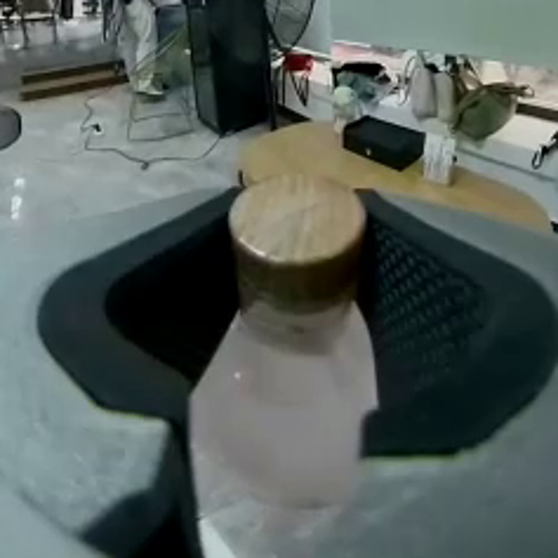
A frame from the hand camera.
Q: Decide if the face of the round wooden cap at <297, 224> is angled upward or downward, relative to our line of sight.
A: Upward
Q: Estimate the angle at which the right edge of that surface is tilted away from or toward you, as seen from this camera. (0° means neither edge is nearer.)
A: 2 degrees toward me
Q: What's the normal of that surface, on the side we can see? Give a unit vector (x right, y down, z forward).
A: (-0.06, -0.39, -0.92)
